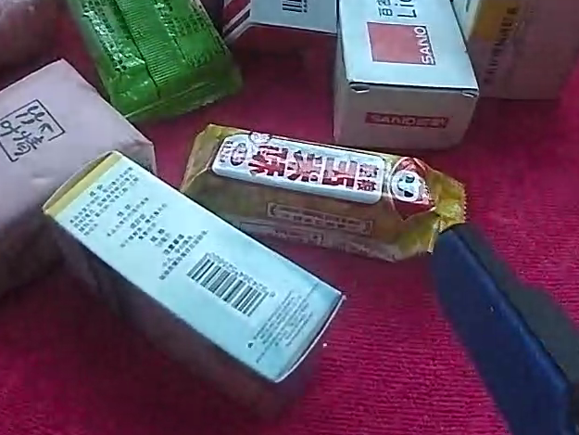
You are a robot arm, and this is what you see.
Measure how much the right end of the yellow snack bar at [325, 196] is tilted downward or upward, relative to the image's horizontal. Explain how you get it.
Ends: right [465, 222]; left [186, 166]
Result: Down by 11°.
